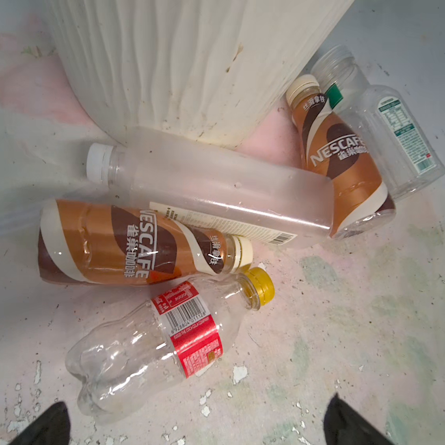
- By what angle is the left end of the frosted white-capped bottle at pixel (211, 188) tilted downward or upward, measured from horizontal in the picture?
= up by 14 degrees
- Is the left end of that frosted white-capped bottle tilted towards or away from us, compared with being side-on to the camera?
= towards
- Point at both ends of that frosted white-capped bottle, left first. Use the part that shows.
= (87, 157) and (334, 219)
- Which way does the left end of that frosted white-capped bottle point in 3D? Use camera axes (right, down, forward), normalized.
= x=-0.95, y=-0.21, z=-0.24
